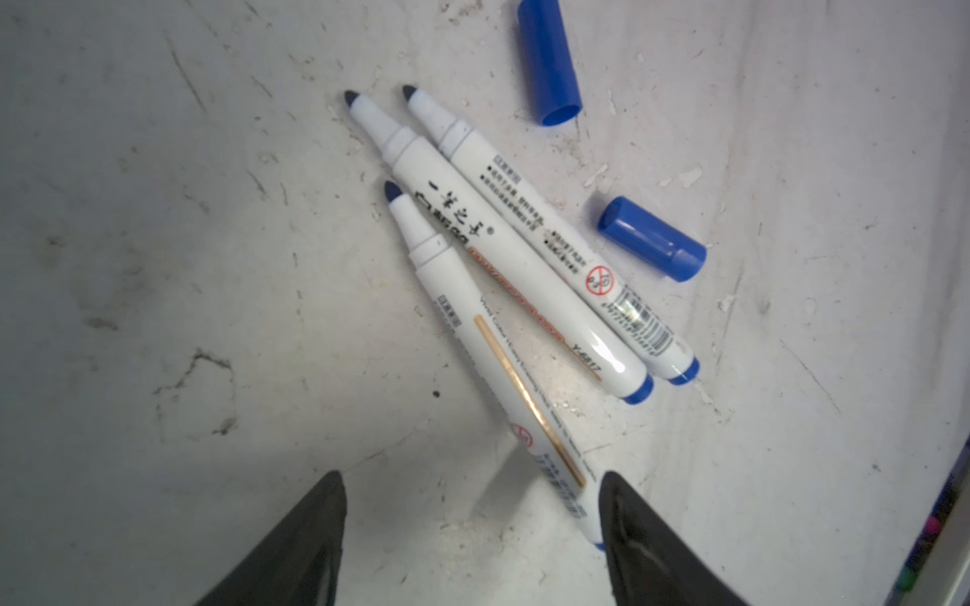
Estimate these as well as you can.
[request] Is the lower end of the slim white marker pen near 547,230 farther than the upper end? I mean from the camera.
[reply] Yes.
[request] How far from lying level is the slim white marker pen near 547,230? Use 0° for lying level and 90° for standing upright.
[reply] 1°.
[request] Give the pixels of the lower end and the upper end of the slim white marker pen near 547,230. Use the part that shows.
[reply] 692,378 and 404,85
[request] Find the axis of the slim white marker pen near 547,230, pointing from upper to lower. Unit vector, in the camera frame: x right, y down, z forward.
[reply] [0.74, 0.66, 0.15]
